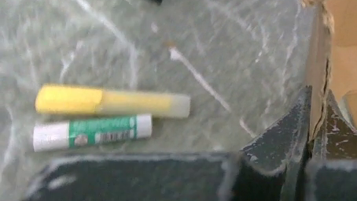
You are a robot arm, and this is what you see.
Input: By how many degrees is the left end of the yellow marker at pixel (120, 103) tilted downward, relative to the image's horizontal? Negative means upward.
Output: -2
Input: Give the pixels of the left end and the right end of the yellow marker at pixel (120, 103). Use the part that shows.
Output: (35, 100) and (190, 106)
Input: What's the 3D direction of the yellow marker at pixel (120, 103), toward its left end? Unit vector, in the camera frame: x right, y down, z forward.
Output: (-0.99, -0.08, -0.12)
